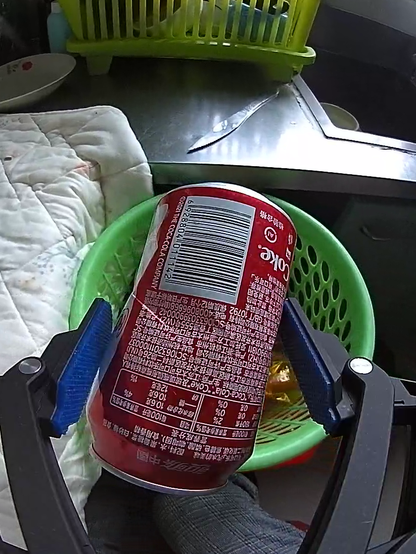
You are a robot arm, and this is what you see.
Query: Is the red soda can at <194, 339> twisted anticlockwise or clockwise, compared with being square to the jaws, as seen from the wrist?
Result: clockwise
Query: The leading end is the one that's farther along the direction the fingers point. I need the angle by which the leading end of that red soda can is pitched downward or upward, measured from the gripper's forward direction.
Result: 46° up
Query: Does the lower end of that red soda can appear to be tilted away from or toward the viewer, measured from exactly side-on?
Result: toward
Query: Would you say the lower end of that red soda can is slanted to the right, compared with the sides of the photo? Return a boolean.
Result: false
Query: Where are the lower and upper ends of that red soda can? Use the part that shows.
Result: <152, 489> and <232, 184>
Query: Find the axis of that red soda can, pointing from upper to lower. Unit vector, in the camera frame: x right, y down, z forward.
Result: x=-0.23, y=0.92, z=-0.32
